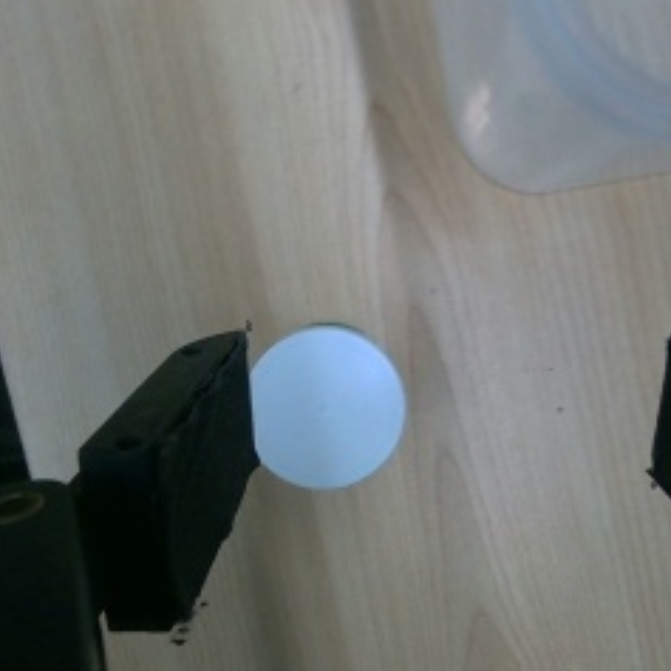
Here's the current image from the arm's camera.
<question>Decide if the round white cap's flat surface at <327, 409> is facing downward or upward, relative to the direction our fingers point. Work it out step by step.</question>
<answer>Normal (right, down, forward): [-0.09, 0.01, -1.00]
Fingers: [0.10, -0.31, 0.94]
Result: up</answer>
